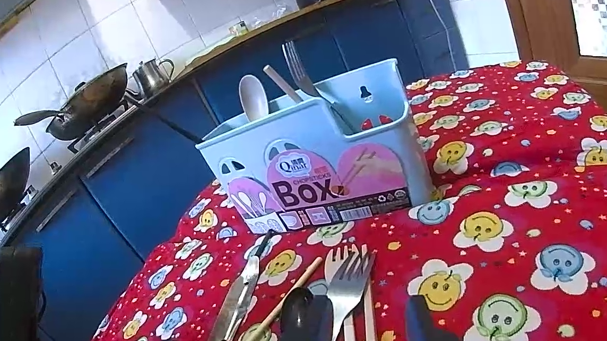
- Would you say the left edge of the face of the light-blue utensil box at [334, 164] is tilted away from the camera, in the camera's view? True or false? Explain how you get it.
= Normal (right, down, forward): [-0.28, 0.50, -0.82]
Result: true
